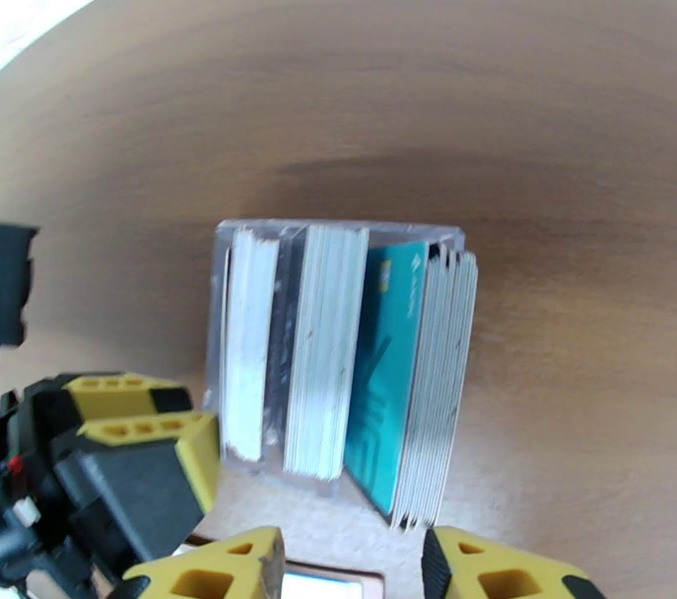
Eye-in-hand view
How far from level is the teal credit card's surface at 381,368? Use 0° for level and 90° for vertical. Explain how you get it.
Normal (right, down, forward): (-0.87, -0.08, -0.49)
Up: (-0.25, 0.00, -0.97)
Result: 46°.

